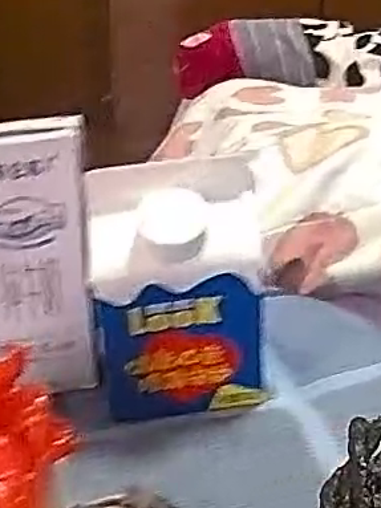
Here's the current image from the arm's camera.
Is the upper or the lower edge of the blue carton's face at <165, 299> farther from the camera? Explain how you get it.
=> Normal (right, down, forward): [0.15, 0.43, -0.89]
Result: Lower
